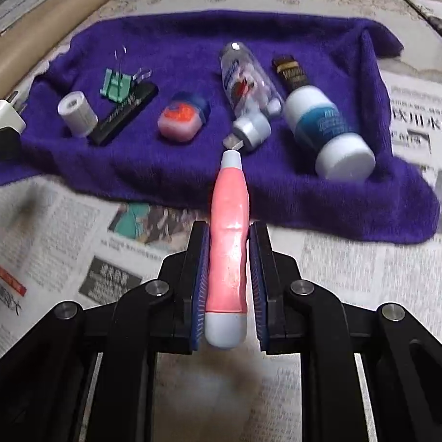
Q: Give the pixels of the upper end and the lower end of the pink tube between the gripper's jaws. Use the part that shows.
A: column 232, row 149 and column 223, row 348
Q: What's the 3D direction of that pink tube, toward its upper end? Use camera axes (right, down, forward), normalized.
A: (0.05, -0.88, 0.47)
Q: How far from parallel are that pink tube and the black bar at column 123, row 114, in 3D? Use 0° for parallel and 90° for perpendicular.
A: 32 deg
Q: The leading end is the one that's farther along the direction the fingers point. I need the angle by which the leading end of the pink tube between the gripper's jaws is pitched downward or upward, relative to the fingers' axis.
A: 34 deg up
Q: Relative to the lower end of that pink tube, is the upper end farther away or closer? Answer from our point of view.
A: Farther away
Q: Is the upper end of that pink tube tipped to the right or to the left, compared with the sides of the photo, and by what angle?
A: 3 deg right
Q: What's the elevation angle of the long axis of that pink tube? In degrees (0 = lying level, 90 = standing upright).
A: 4 deg
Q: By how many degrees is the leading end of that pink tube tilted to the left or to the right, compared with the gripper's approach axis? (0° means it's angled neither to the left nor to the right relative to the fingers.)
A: 3 deg right
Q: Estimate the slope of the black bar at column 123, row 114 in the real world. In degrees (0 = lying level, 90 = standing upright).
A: 1 deg
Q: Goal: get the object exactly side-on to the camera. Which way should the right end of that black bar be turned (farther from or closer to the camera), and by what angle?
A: Turn it 19 deg closer to the camera
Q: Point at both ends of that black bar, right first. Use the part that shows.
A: column 155, row 83 and column 92, row 145
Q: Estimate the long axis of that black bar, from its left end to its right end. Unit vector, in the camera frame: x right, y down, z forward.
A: (0.56, -0.79, 0.26)
